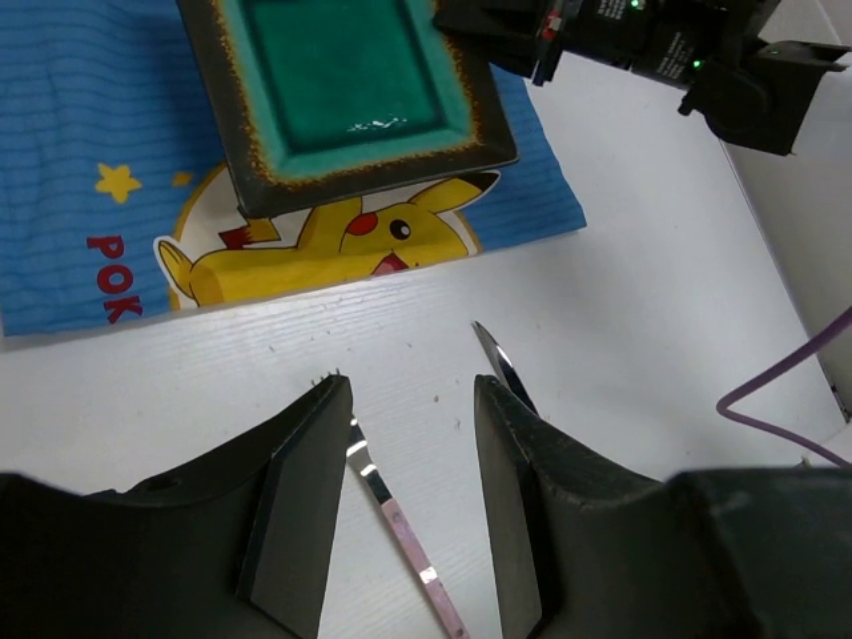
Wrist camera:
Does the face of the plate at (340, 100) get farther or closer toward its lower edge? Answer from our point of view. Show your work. Normal (right, down, forward): x=0.31, y=-0.18, z=-0.93
Result: closer
